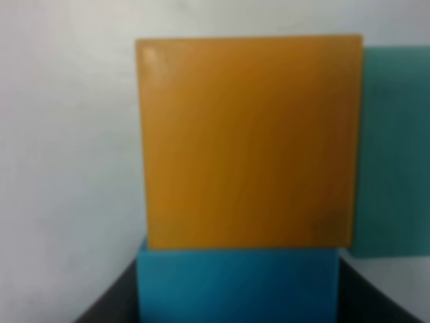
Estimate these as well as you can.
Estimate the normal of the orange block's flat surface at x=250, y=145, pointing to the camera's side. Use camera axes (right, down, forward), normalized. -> (0.01, 0.21, -0.98)
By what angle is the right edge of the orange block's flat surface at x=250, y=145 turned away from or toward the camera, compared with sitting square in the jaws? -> 1° toward.
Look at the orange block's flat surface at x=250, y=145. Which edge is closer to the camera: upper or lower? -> Upper.
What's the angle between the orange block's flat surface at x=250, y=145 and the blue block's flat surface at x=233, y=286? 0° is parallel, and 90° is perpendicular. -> 2°.
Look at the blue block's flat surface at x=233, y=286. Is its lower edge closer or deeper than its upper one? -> Deeper.
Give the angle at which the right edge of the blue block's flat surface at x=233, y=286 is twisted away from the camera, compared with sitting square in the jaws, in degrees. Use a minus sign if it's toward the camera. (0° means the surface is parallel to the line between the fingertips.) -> -2
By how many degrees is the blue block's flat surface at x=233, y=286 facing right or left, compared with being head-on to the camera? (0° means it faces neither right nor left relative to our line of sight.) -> 2° right.
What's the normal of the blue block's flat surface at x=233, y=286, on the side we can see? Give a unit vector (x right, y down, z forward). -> (0.00, 0.18, -0.98)
